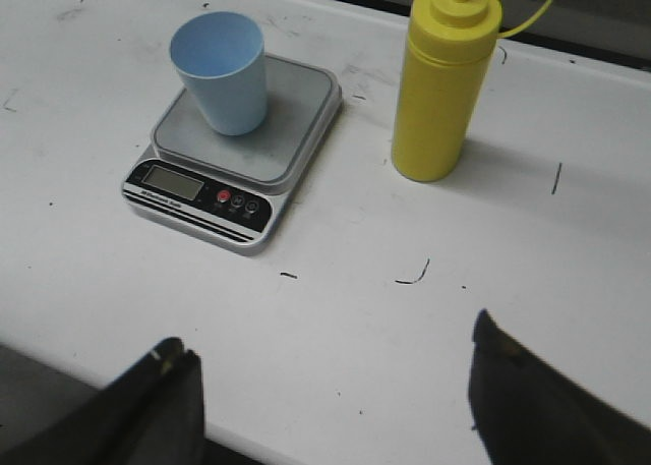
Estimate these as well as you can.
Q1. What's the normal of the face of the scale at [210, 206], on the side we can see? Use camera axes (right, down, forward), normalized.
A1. (-0.08, -0.39, -0.92)

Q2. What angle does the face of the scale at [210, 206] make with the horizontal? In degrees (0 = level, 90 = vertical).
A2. 7°

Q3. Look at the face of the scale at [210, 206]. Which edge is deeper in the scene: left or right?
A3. the left edge

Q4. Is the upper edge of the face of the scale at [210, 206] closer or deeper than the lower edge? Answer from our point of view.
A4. deeper

